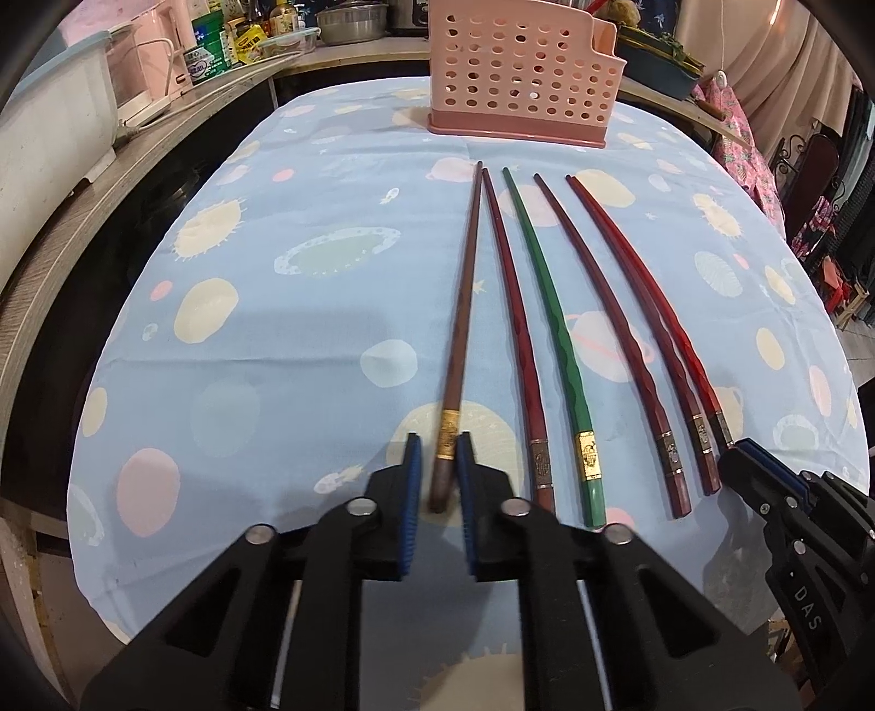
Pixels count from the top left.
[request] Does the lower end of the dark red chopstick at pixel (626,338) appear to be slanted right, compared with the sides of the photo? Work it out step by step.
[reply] Ends: lower (683,516); upper (534,174)
Result: Yes.
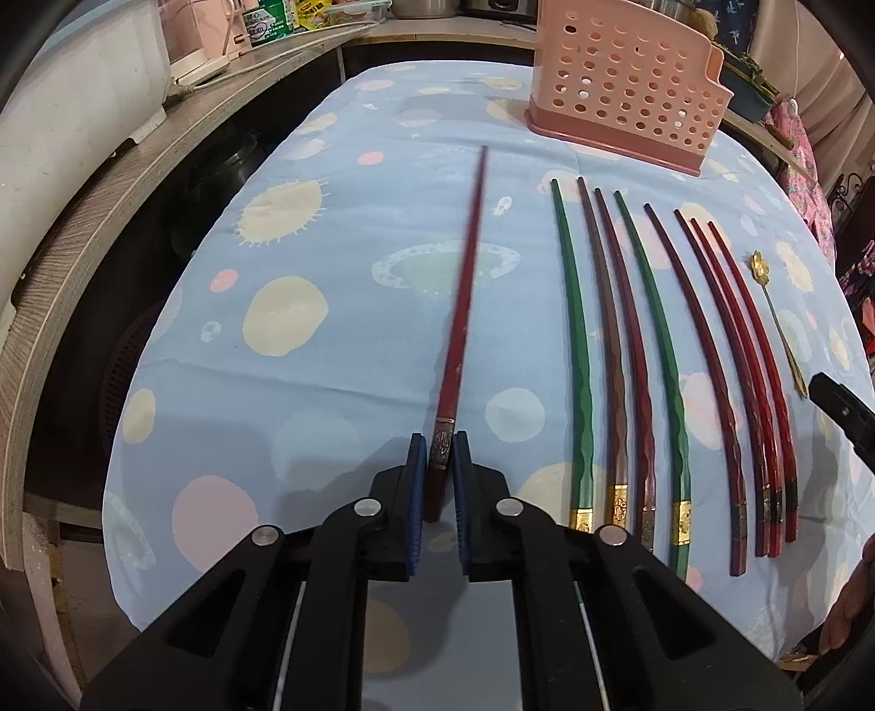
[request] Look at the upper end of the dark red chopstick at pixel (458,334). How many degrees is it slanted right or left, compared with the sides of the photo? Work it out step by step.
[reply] Ends: upper (484,146); lower (428,522)
Result: 8 degrees right.
